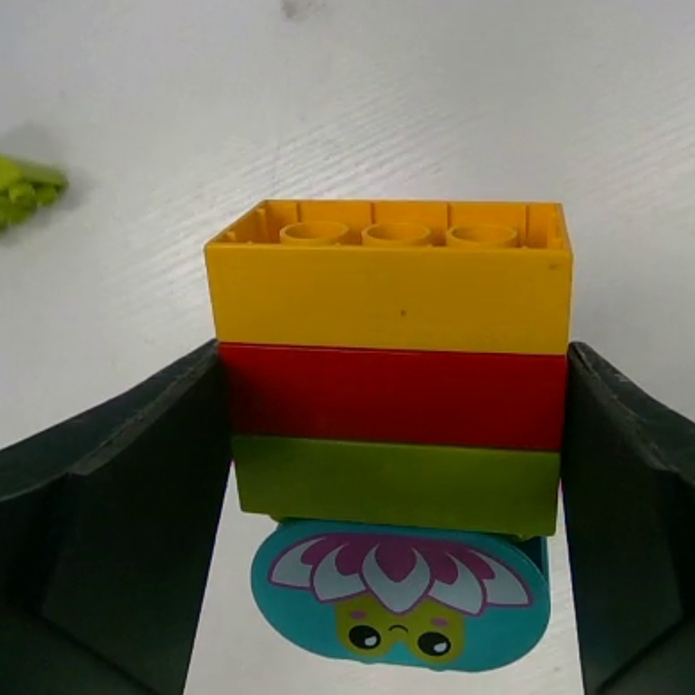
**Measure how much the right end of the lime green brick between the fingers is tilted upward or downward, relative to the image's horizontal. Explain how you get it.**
Ends: right (558, 499); left (229, 471)
Result: Down by 5°

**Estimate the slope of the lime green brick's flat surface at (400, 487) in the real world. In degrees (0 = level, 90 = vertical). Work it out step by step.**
Normal (right, down, forward): x=-0.22, y=0.45, z=-0.87
Up: x=-0.21, y=0.13, z=-0.97
Result: 19°

